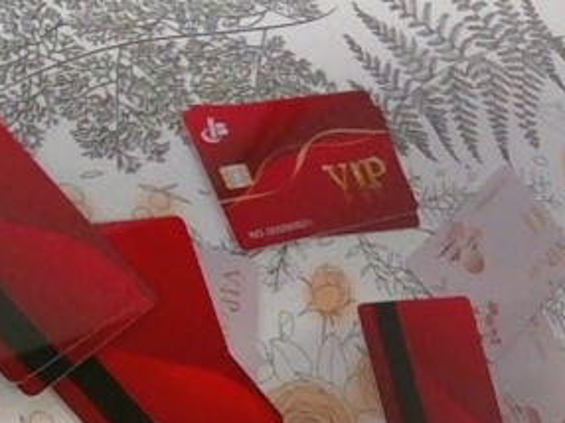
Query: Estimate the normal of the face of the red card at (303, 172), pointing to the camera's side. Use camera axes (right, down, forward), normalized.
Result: [0.42, -0.46, -0.79]
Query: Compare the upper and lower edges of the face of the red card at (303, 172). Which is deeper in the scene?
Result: upper
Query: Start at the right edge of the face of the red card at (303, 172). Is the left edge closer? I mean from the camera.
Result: yes
